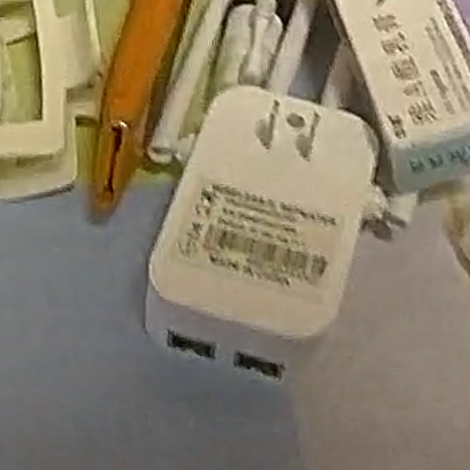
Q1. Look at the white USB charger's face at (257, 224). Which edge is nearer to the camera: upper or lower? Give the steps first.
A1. Normal (right, down, forward): [0.10, -0.52, -0.85]
Result: Lower.

